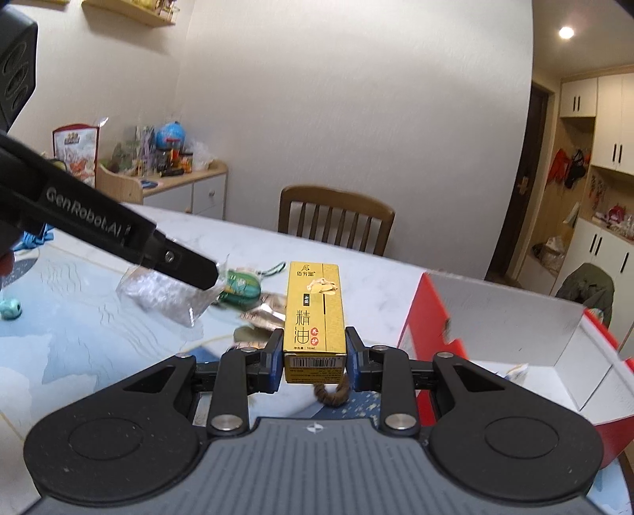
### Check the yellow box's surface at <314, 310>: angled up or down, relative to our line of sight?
Up.

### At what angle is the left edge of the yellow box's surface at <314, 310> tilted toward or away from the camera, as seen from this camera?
3 deg toward.

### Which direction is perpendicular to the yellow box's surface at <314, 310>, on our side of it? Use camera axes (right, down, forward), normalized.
(0.04, -0.81, -0.59)

